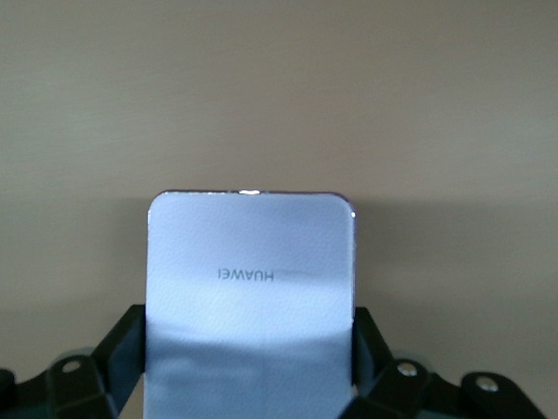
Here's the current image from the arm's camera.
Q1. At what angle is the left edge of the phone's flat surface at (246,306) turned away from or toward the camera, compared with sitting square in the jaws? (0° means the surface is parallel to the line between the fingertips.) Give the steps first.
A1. Normal (right, down, forward): (-0.07, 0.01, -1.00)
Line between the fingertips: (1.00, -0.01, 0.01)
Result: away by 4 degrees

